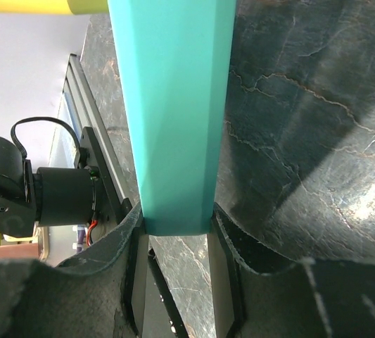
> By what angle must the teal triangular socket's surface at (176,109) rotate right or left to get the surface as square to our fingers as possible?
turn it 2° left
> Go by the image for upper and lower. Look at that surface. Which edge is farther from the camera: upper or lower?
lower
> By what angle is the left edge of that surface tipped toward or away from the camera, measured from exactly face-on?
1° toward
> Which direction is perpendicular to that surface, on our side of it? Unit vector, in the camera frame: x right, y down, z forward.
x=0.05, y=0.61, z=-0.79
